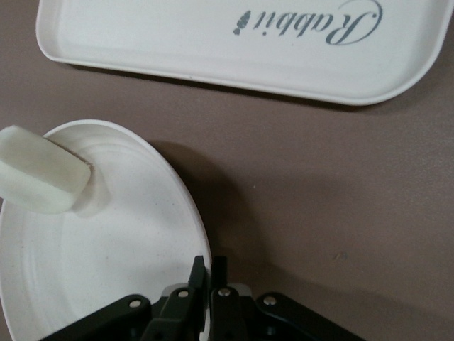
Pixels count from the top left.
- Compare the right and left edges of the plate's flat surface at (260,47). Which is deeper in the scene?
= left
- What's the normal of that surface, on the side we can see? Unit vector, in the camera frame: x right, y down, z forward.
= (-0.38, -0.04, -0.92)
